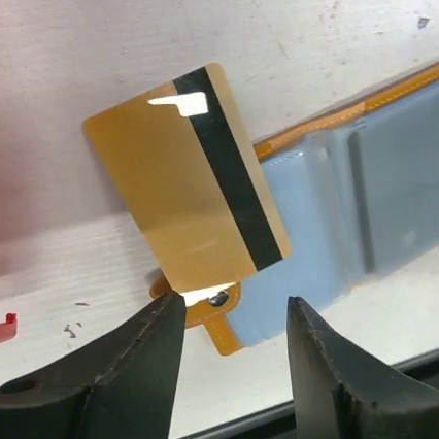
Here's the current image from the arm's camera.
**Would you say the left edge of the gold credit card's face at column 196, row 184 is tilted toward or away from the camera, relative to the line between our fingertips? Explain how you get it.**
Normal (right, down, forward): x=0.23, y=0.32, z=-0.92
Line between the fingertips: x=1.00, y=0.00, z=-0.08
Result: toward

